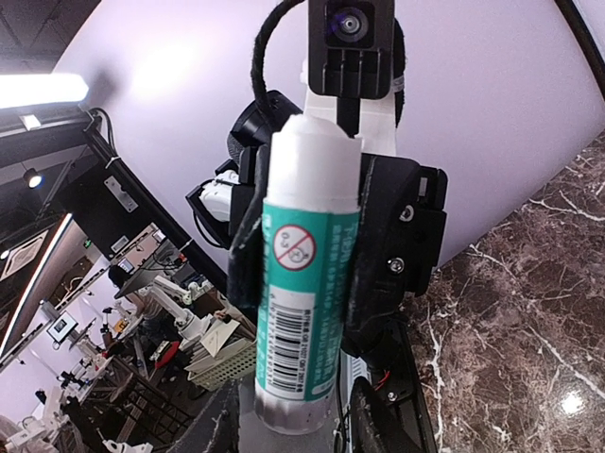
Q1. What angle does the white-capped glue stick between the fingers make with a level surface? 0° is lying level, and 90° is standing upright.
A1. 46 degrees

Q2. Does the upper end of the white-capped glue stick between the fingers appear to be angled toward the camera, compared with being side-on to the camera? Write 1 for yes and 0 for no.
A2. 1

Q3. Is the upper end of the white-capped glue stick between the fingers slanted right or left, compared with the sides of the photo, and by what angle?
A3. right by 5 degrees

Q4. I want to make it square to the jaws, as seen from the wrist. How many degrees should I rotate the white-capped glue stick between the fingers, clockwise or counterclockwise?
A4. turn it counterclockwise by 4 degrees

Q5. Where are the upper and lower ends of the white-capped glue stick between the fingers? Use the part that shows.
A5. column 318, row 116 and column 290, row 434

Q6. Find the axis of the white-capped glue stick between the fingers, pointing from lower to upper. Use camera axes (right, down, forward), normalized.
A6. [0.07, -0.97, -0.22]

